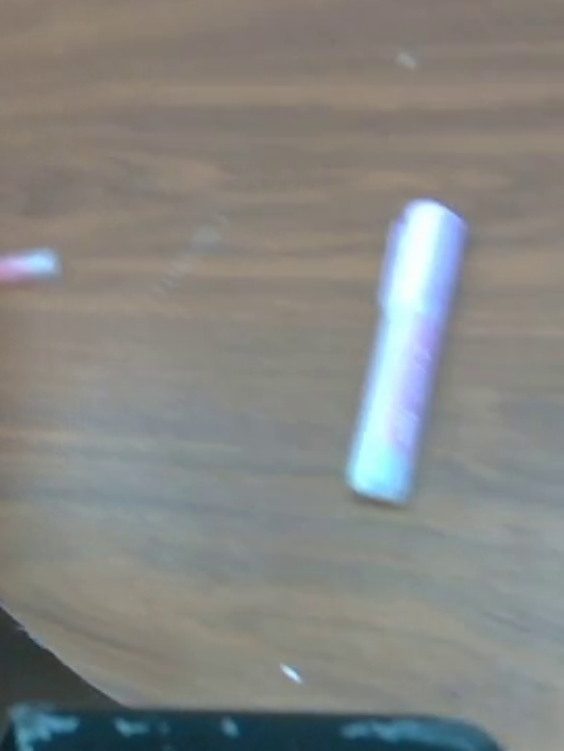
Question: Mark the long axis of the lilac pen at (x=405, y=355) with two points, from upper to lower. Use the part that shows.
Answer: (x=438, y=199) and (x=373, y=501)

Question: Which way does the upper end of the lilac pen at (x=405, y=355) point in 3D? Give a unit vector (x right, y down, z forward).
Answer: x=0.19, y=-0.93, z=0.31

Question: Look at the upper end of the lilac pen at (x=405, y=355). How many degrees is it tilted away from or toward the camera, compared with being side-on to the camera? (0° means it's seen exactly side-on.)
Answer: away by 21 deg

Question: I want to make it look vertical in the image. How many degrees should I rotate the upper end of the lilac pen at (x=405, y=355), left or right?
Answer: turn it left by 12 deg

